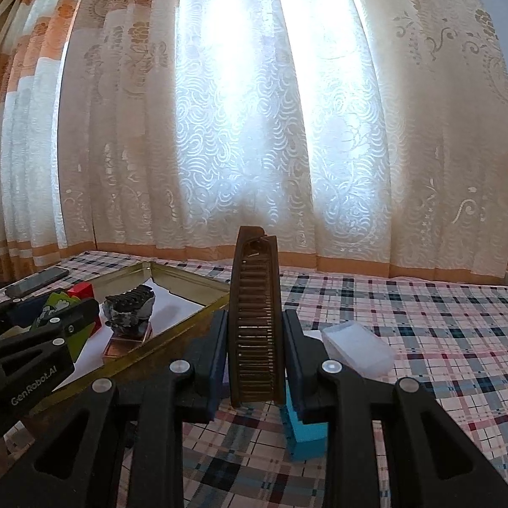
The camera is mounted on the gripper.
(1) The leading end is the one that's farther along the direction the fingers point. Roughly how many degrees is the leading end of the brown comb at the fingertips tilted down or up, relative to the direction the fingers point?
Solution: up by 37 deg
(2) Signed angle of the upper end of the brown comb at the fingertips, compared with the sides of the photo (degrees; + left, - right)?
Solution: 0
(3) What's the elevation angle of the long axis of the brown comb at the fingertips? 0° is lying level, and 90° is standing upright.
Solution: 35 deg
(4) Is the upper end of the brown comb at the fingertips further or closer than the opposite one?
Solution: further
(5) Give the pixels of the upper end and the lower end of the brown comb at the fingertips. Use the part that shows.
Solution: (255, 226) and (257, 406)
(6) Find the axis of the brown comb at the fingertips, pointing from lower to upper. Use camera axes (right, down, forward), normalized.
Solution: x=0.00, y=-0.80, z=0.60
